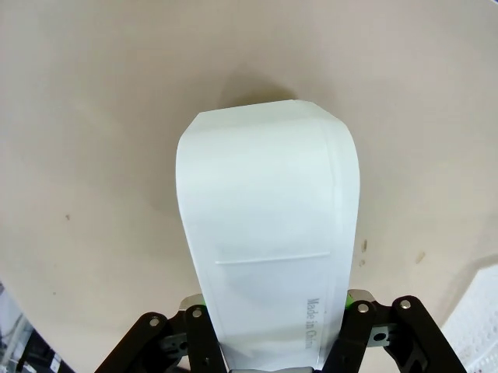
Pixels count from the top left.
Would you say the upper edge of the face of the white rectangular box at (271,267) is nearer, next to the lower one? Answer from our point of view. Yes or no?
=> Yes.
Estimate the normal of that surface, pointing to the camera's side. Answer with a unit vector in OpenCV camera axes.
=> x=0.01, y=0.39, z=-0.92
